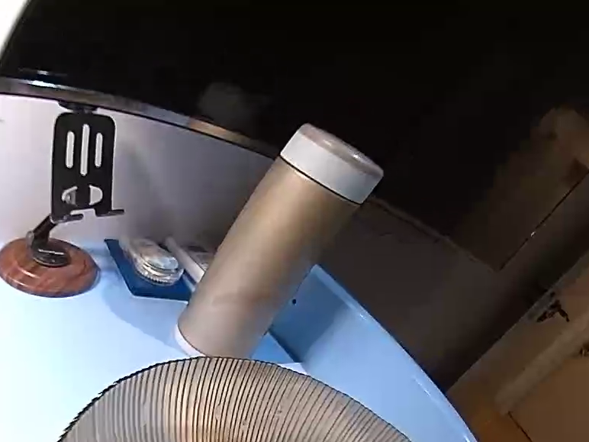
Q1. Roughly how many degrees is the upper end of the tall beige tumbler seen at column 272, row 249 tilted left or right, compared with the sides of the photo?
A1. 35° right

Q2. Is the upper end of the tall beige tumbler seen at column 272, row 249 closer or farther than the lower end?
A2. closer

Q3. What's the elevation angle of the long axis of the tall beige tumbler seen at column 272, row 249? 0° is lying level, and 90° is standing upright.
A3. 88°

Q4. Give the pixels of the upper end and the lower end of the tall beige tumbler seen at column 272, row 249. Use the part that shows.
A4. column 352, row 146 and column 200, row 360

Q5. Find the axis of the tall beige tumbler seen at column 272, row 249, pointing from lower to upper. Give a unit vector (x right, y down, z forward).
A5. (0.55, -0.80, -0.23)

